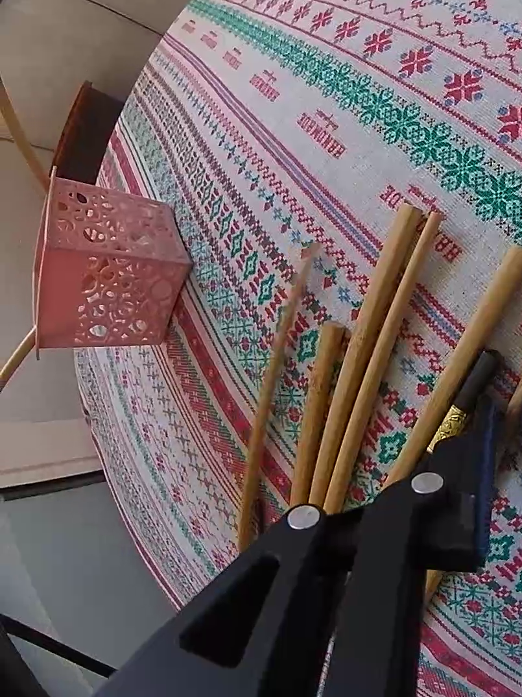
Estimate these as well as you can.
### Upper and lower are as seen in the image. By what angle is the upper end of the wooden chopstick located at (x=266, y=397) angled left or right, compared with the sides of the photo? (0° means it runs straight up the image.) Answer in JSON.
{"direction": "right", "degrees": 13}

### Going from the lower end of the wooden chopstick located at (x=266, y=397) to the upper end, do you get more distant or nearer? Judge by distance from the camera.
Nearer.

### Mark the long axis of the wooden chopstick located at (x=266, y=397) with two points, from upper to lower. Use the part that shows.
(x=312, y=246) and (x=243, y=552)

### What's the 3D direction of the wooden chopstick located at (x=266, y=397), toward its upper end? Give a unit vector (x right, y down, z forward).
x=0.26, y=-0.89, z=-0.37

